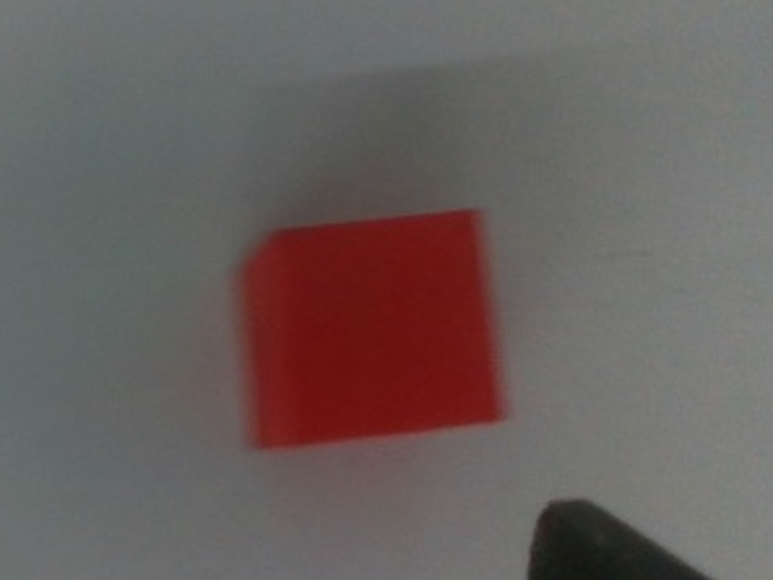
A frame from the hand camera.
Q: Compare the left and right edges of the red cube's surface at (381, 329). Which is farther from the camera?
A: The right edge.
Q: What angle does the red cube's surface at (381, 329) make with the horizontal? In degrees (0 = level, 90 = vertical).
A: 5°.
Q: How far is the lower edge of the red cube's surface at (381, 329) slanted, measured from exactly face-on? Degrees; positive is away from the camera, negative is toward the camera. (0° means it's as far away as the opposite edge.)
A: -1
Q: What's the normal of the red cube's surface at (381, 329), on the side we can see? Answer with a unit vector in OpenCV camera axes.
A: (0.22, -0.05, -0.97)
